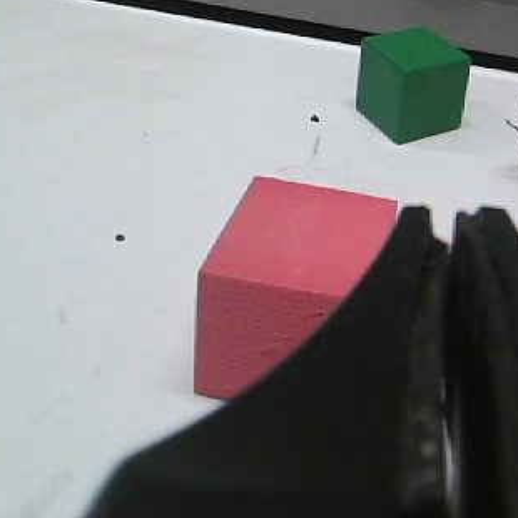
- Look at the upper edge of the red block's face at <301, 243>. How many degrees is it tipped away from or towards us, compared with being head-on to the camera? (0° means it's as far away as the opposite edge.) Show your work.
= Normal (right, down, forward): (0.02, -0.78, -0.62)
Result: 52° away
